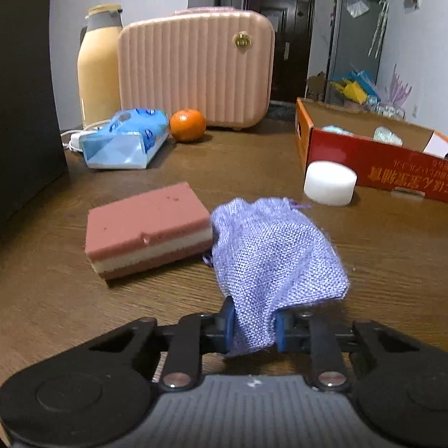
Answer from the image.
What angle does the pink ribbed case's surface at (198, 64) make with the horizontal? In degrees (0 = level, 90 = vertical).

89°

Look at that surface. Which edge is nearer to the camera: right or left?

the right edge

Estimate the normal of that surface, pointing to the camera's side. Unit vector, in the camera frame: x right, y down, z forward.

x=-0.21, y=0.59, z=-0.78

